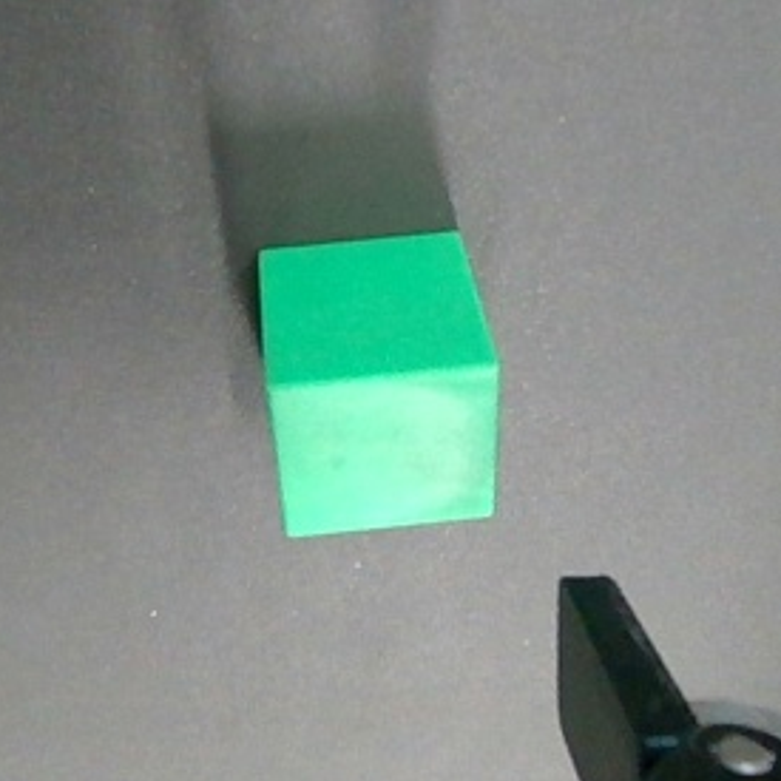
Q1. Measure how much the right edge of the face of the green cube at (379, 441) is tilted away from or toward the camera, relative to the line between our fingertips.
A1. 3 degrees away

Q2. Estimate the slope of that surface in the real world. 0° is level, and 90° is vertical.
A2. 1 degree

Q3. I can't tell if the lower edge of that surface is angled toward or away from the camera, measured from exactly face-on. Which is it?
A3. away

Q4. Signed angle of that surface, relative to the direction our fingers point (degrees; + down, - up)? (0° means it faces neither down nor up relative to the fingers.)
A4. 30

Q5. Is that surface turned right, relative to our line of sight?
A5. yes

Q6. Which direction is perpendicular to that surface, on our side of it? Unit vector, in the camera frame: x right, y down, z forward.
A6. [0.12, 0.67, -0.73]

